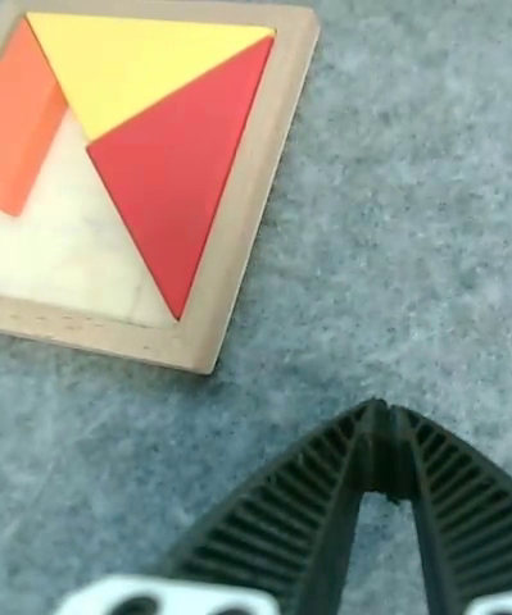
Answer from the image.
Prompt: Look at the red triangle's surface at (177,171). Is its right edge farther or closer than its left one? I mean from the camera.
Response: closer

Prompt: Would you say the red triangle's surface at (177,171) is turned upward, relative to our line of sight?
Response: yes

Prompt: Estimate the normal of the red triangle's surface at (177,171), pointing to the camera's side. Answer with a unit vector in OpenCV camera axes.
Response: x=-0.36, y=-0.30, z=-0.88

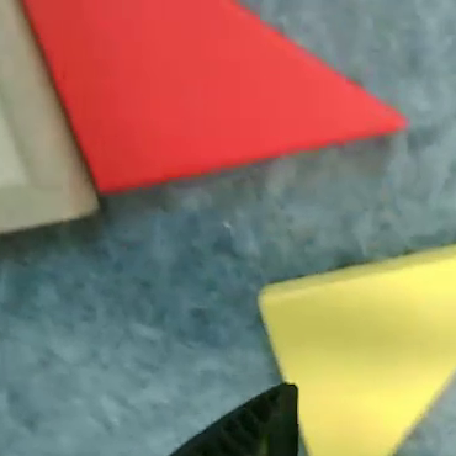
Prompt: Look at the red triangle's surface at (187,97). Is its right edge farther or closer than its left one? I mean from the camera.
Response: closer

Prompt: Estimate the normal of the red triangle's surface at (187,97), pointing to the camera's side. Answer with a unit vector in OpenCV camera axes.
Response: x=-0.27, y=0.24, z=-0.93

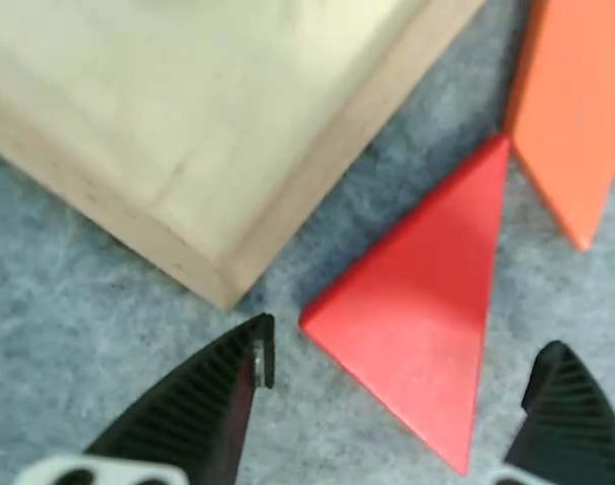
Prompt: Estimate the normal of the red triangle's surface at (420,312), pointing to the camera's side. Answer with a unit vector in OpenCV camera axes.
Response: x=0.01, y=0.26, z=-0.96

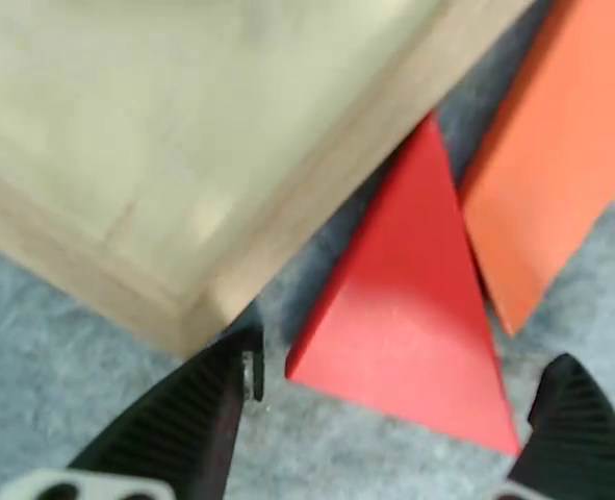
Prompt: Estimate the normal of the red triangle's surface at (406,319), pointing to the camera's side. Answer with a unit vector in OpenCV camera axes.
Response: x=0.00, y=0.46, z=-0.89

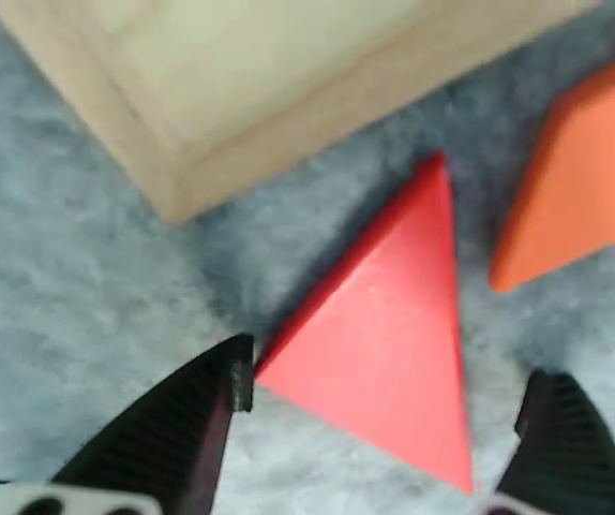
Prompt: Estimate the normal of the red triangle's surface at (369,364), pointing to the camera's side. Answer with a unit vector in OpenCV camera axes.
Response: x=-0.07, y=0.51, z=-0.86

